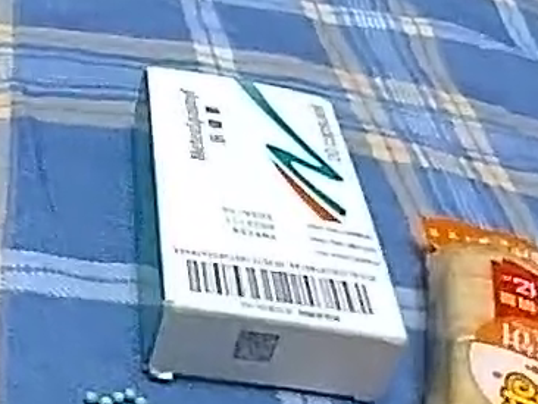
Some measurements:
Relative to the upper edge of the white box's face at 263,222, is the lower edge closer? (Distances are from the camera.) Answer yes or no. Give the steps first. Normal (right, down, forward): (0.28, -0.77, -0.57)
Result: Yes
